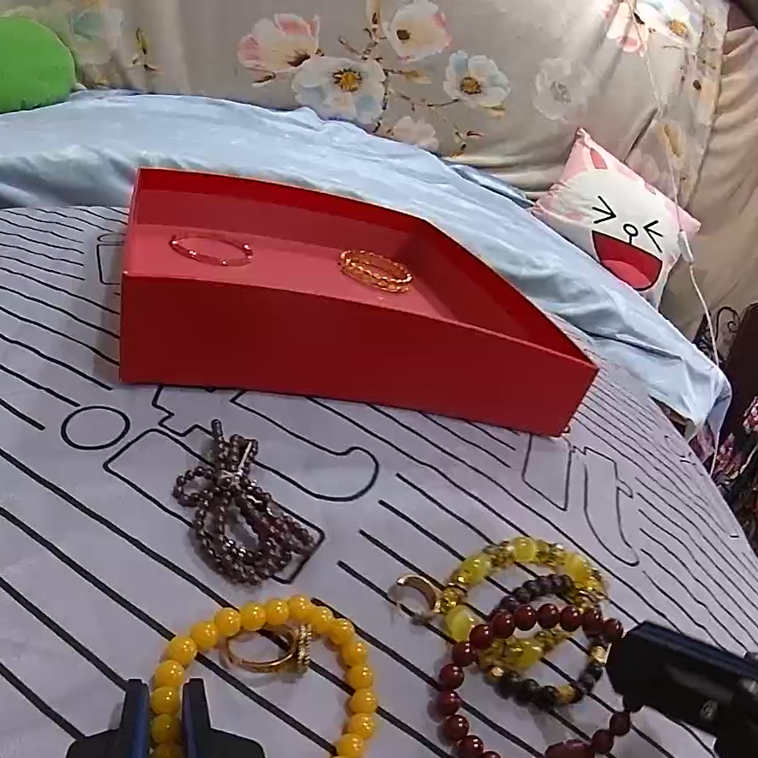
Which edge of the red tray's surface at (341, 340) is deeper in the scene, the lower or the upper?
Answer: Lower
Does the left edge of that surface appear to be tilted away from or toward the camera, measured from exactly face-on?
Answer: Toward
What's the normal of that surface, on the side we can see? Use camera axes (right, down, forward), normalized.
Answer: [0.30, 0.58, -0.75]
